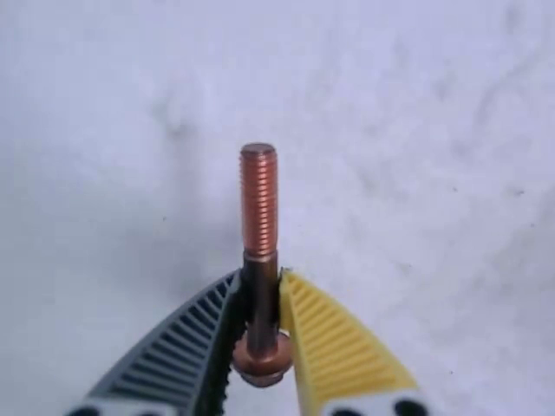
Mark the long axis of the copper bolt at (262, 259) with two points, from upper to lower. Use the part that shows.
(259, 143) and (264, 386)
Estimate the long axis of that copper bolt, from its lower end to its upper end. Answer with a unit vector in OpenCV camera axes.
(0.00, -0.91, -0.41)
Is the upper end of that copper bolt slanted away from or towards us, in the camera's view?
Towards.
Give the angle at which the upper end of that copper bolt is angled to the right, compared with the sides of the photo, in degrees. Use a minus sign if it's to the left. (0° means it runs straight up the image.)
-1
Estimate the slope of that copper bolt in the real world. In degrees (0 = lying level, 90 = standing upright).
3 degrees.
